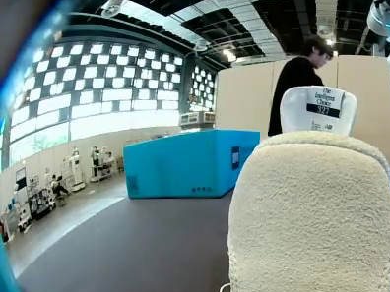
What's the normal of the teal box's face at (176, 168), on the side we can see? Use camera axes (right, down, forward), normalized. x=-0.50, y=0.10, z=-0.86
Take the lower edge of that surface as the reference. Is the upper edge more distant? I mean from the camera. no
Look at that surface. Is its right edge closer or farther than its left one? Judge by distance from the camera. closer
